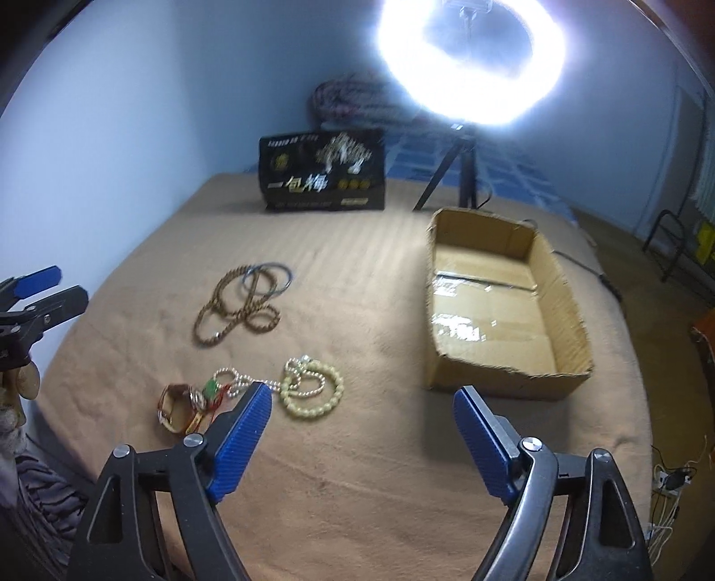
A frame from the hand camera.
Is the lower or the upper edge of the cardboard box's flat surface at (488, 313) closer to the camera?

the lower edge

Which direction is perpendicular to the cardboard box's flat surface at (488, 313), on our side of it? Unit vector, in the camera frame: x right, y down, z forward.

x=-0.03, y=-0.72, z=-0.69

